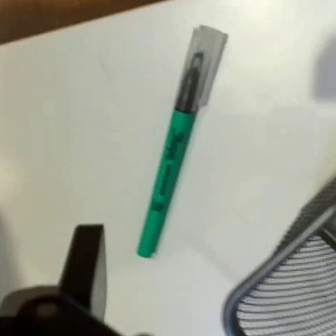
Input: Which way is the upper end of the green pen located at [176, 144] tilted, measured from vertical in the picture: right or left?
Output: right
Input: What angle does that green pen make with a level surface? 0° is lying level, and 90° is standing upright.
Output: 1 degree
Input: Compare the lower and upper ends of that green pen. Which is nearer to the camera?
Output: upper
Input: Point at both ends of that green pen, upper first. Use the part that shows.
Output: [211, 28] and [142, 256]
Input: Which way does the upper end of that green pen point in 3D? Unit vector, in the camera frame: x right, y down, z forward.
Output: x=0.26, y=-0.87, z=-0.41
